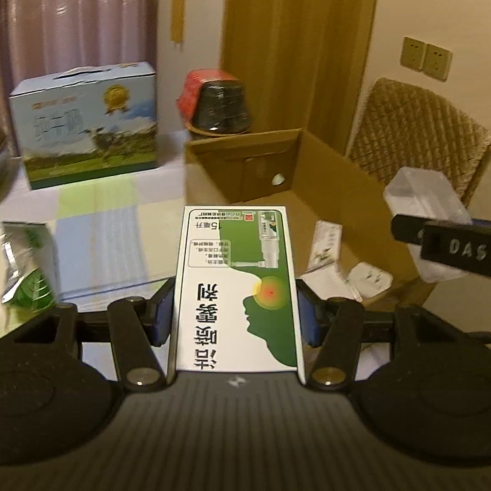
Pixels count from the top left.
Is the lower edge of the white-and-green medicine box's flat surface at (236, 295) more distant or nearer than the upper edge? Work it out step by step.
Normal (right, down, forward): x=0.05, y=-0.63, z=-0.78
Result: Nearer.
